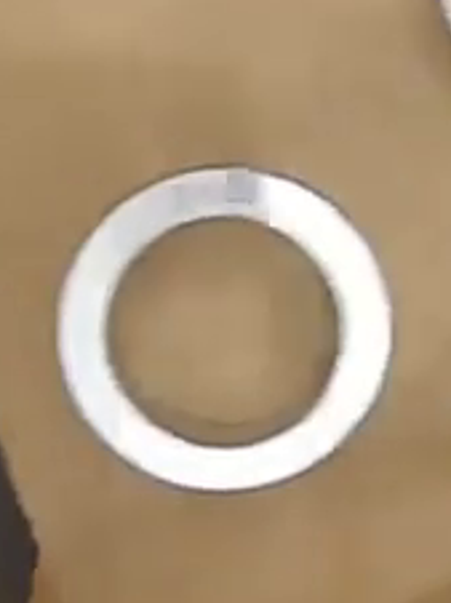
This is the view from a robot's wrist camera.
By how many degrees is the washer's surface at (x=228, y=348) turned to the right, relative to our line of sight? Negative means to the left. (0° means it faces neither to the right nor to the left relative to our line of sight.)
-1

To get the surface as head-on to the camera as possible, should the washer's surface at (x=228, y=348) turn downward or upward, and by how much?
Turn it up by 10 degrees

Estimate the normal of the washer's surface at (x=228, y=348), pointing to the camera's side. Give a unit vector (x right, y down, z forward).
x=-0.02, y=0.14, z=-0.99

